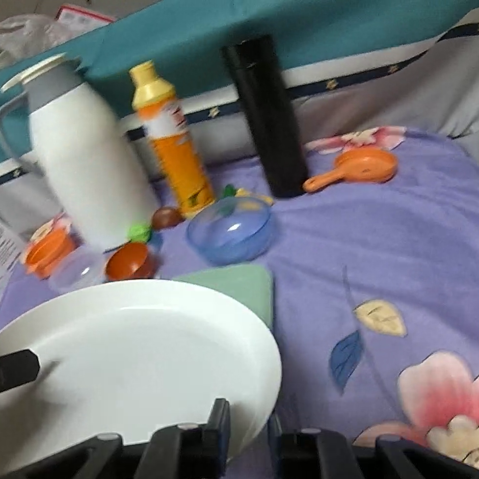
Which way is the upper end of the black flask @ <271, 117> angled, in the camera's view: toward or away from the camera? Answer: toward
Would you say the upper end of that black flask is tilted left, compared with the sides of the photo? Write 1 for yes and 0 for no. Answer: 1
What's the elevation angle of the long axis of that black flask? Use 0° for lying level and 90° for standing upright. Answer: 87 degrees
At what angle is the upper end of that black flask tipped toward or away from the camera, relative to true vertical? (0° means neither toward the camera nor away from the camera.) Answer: away by 3 degrees
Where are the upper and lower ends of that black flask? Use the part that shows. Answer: <247, 39> and <293, 196>
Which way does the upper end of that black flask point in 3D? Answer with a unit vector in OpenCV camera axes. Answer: [-0.29, -0.80, -0.52]
